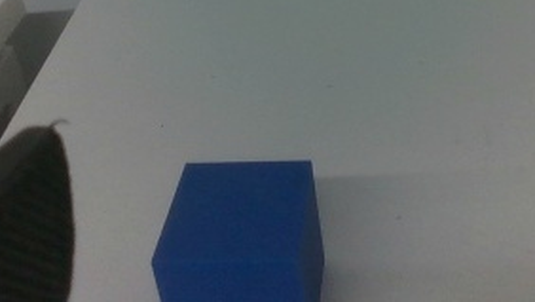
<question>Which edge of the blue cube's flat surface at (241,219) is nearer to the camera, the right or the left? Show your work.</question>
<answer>Normal (right, down, forward): [-0.14, -0.74, -0.66]
Result: Right</answer>
